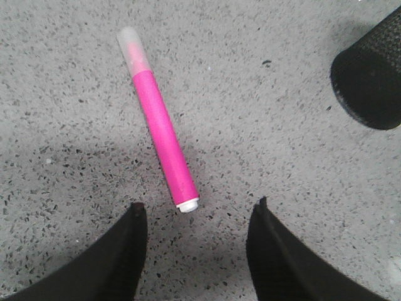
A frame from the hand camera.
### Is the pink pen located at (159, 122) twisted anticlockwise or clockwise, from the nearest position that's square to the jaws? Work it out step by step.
Ends: upper (124, 27); lower (191, 211)
Axis, lower to upper (right, down, forward): x=-0.36, y=-0.92, z=0.17
Fingers: x=-0.01, y=-0.39, z=0.92
Result: Anticlockwise.

